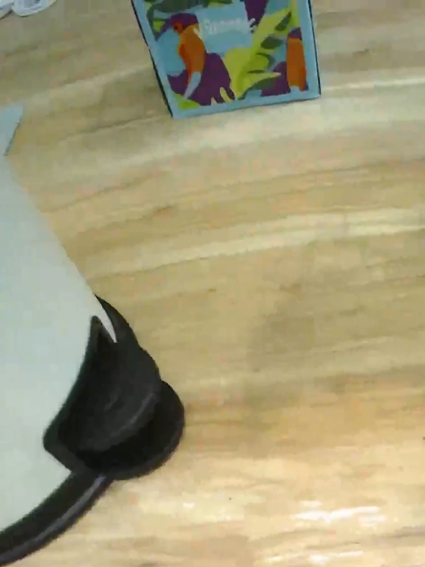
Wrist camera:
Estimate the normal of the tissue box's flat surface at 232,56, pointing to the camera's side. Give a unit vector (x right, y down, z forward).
[-0.08, 0.71, -0.69]

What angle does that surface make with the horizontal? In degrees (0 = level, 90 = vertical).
90°

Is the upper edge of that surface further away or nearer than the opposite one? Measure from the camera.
nearer

